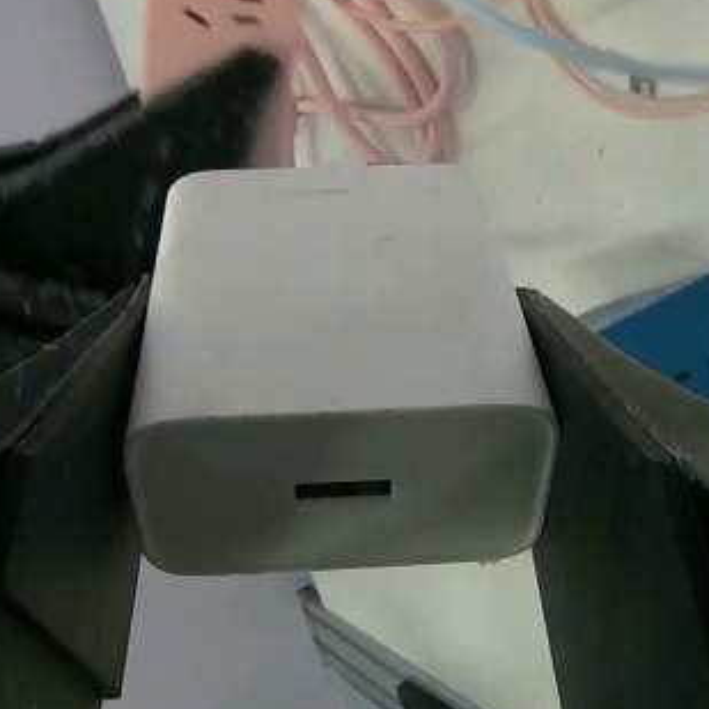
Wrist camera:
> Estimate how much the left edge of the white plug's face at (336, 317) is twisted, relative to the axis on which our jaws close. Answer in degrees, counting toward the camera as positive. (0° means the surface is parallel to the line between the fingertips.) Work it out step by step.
Normal (right, down, forward): [0.01, -0.76, -0.64]
Line between the fingertips: [1.00, 0.00, 0.00]
Result: 0
